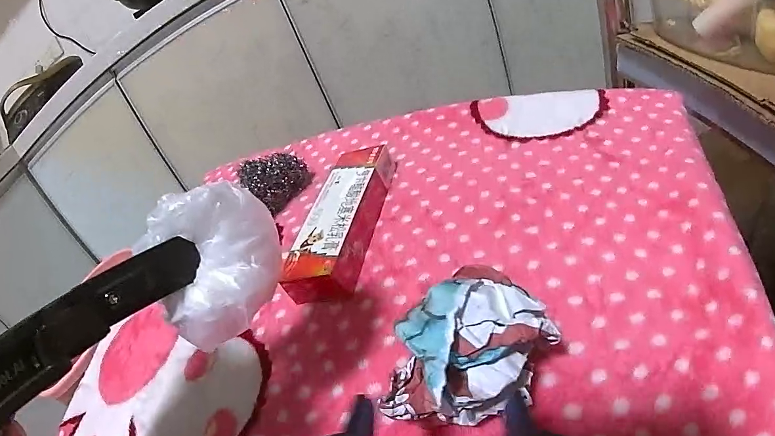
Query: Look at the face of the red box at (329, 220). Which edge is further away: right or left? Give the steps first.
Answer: Normal (right, down, forward): [-0.35, -0.73, -0.58]
Result: the left edge
